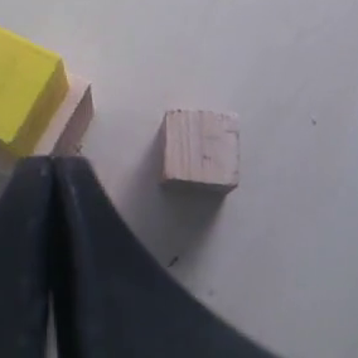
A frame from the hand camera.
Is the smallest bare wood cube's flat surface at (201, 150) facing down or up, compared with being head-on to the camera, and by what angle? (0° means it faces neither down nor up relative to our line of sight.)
Up by 11°.
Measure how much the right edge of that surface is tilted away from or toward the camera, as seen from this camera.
Away by 7°.
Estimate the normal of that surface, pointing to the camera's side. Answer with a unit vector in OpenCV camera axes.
(0.08, -0.15, -0.98)
